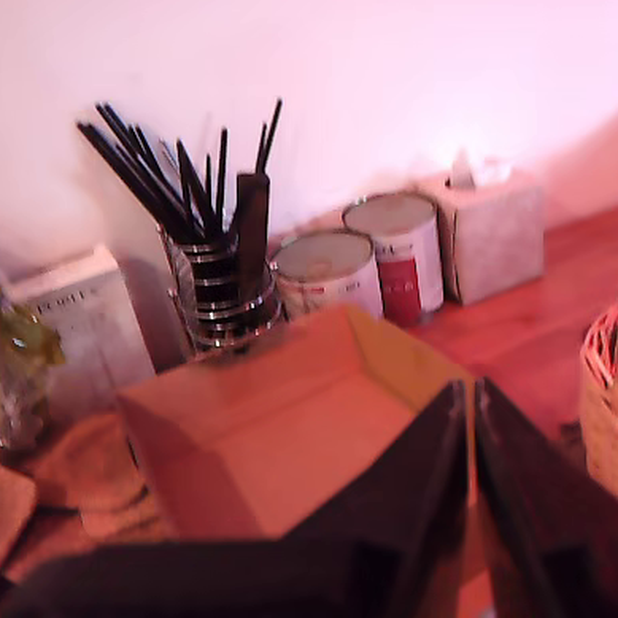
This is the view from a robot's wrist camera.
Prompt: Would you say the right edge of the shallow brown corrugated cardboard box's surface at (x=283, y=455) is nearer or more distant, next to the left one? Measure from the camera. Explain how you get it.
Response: Normal (right, down, forward): x=-0.21, y=-0.87, z=-0.45
Result: nearer

